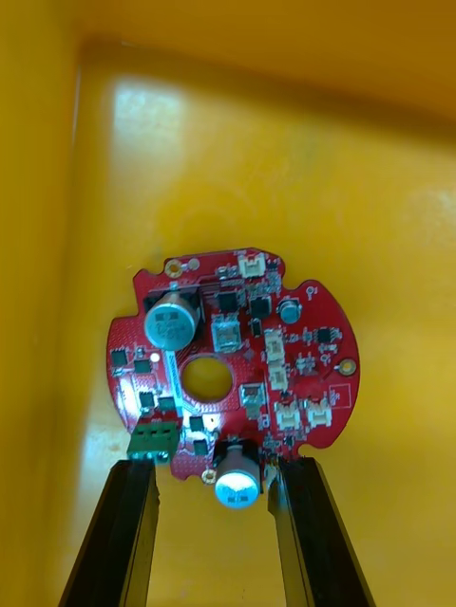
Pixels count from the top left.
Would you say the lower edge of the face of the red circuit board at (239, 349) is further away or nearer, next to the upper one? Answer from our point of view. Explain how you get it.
Normal (right, down, forward): (0.00, 0.26, -0.97)
Result: Further away.

